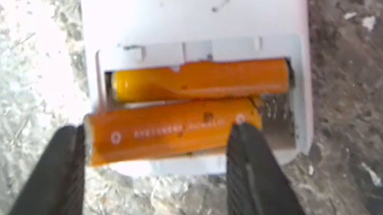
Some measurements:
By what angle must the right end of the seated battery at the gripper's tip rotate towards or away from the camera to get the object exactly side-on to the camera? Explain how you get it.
Ends: right [290, 75]; left [111, 88]
Axis, left to right (right, down, forward): x=1.00, y=-0.08, z=0.06
Result: Turn it 5 deg towards the camera.
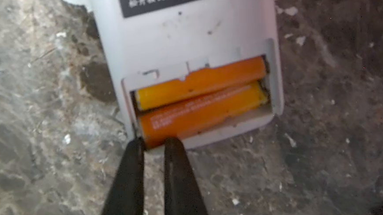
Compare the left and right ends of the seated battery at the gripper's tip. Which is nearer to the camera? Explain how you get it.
Ends: left [135, 101]; right [265, 65]
Axis, right to left (right, down, forward): x=-0.96, y=0.25, z=-0.10
Result: The left end.
